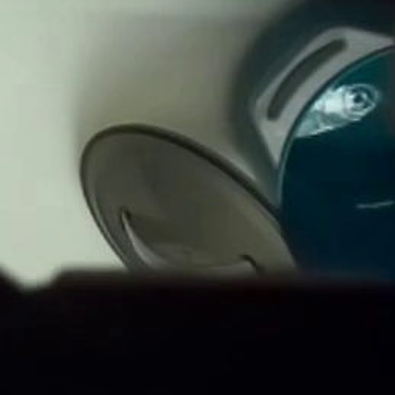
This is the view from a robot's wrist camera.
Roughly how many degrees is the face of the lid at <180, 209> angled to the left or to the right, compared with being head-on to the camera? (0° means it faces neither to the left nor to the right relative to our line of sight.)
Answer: 39 degrees to the left.
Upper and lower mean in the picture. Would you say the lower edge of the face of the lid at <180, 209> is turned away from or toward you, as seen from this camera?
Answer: Toward me.
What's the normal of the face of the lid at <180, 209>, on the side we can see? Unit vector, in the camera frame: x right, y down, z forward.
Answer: x=-0.61, y=-0.15, z=-0.78
